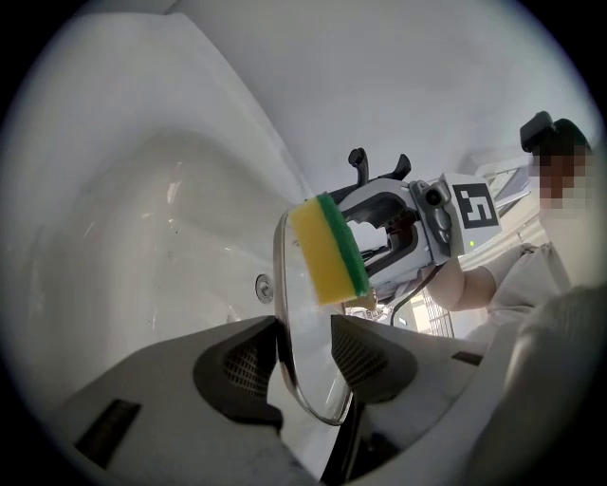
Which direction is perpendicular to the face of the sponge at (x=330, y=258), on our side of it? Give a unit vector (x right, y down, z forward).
(-0.31, -0.09, -0.95)
